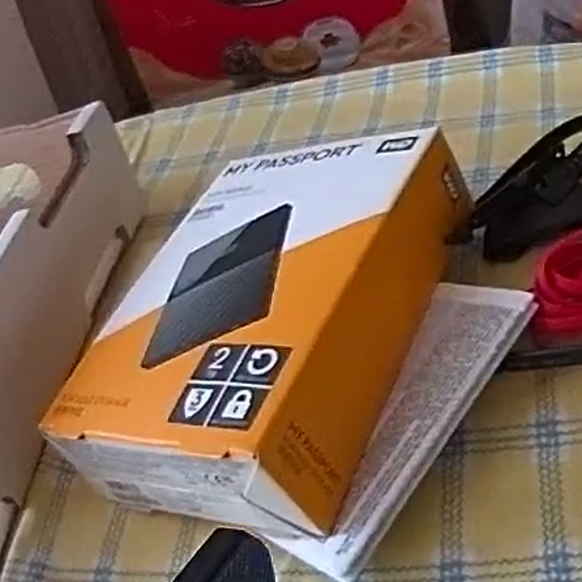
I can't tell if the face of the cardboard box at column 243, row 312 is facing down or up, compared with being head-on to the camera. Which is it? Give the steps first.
Normal (right, down, forward): (-0.45, -0.72, -0.53)
Result: Up.
